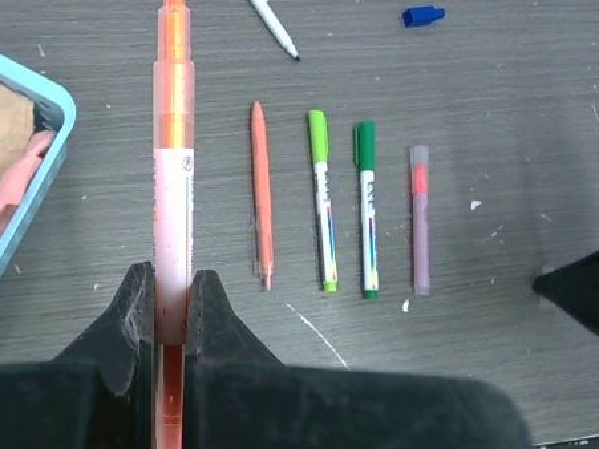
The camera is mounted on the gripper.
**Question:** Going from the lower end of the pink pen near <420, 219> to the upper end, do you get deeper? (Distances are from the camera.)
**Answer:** yes

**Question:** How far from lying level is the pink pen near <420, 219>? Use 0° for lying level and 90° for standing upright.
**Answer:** 1°

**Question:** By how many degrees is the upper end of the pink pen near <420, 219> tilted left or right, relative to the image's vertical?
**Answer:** left by 1°

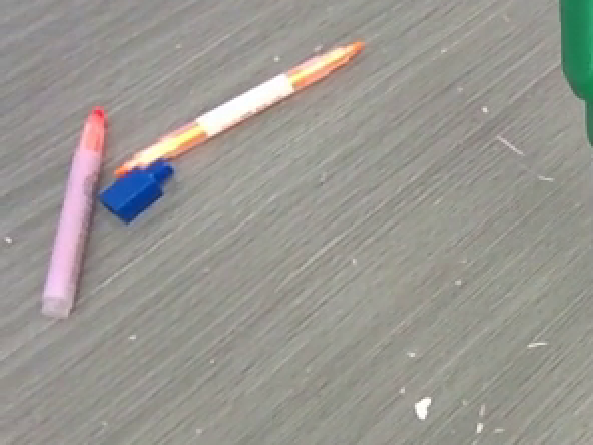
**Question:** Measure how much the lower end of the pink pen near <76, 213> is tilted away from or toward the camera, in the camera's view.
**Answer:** toward by 26°

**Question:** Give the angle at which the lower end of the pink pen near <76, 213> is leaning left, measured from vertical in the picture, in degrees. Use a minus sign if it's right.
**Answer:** 12

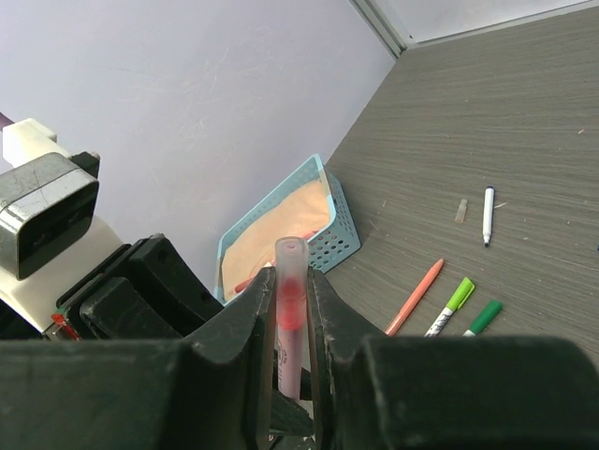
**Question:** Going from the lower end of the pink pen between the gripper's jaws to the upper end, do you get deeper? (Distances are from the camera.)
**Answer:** no

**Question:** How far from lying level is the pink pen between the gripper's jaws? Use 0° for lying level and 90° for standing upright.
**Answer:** 42°

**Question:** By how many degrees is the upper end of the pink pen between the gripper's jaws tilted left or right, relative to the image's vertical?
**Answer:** right by 1°

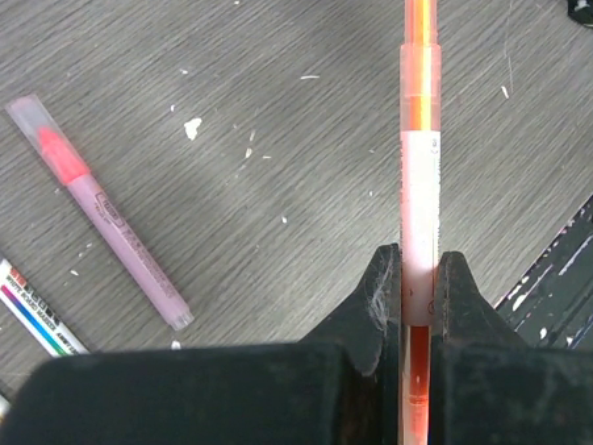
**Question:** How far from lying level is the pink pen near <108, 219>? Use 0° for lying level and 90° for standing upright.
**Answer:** 0°

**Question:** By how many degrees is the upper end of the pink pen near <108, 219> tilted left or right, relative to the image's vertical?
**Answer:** left by 37°

